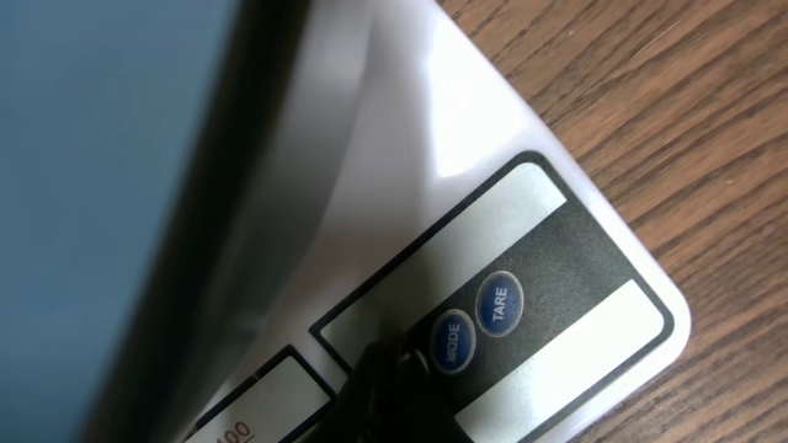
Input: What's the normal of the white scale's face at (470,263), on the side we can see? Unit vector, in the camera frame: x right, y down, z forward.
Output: x=-0.06, y=0.07, z=-1.00
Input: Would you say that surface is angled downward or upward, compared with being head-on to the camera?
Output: Downward.
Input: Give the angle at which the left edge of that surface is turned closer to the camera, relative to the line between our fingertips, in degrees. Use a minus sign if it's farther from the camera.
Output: -3
